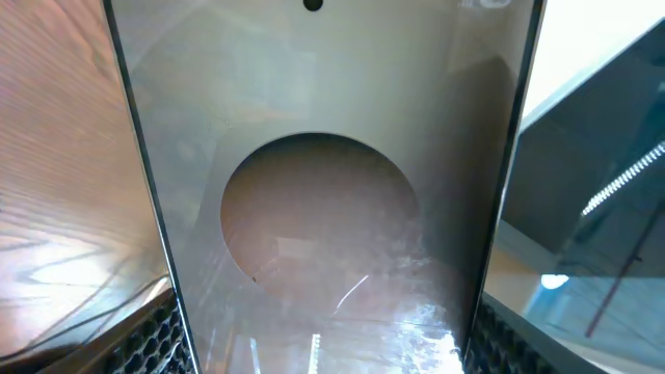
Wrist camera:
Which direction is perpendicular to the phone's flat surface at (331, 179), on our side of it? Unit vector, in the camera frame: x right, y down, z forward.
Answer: (-0.05, 0.38, -0.92)
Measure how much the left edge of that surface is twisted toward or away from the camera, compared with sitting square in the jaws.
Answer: 2 deg away from the camera
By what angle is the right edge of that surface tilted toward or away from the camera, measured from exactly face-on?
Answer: 3 deg toward the camera
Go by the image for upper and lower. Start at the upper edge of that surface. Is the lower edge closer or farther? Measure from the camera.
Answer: farther
